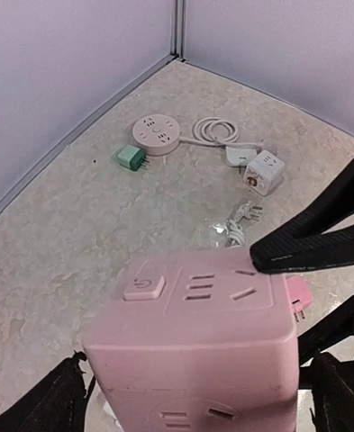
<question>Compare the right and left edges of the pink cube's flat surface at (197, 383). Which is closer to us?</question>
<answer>right</answer>
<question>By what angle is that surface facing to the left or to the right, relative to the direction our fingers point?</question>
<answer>7° left</answer>
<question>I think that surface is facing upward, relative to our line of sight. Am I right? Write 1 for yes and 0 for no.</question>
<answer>0</answer>
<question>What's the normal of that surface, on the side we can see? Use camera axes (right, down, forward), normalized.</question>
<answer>x=-0.17, y=0.33, z=-0.93</answer>
